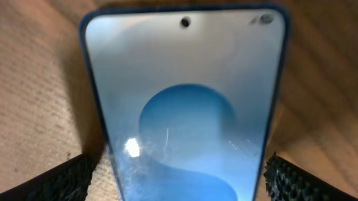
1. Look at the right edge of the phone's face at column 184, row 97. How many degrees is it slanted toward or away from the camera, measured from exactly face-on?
5 degrees away from the camera
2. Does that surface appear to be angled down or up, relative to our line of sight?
down
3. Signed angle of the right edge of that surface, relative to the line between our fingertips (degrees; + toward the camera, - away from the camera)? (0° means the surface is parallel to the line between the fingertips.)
-4
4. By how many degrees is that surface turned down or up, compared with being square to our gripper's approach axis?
2 degrees up
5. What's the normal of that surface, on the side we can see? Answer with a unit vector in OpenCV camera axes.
x=0.05, y=0.40, z=-0.92
